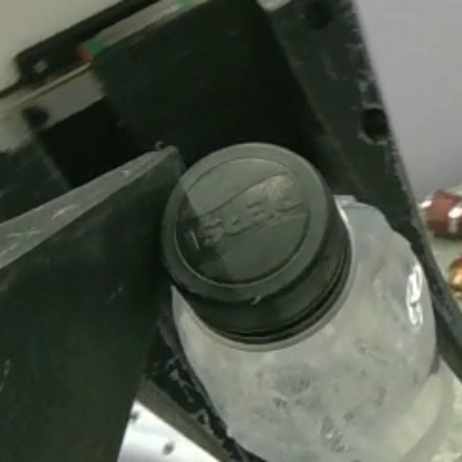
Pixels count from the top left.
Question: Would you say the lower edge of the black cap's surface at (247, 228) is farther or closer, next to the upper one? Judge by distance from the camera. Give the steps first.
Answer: Normal (right, down, forward): x=-0.28, y=-0.26, z=-0.93
Result: Closer

